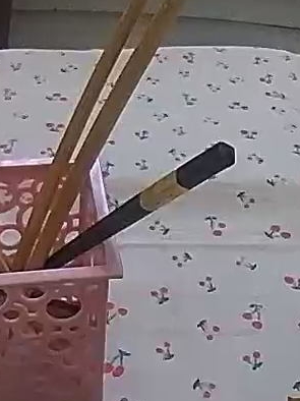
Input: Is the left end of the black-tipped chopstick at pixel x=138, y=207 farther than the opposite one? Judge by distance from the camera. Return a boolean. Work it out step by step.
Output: Ends: left x=45, y=267; right x=233, y=149
Axis, right to left (right, down, forward): [-0.63, 0.38, 0.68]
Result: true
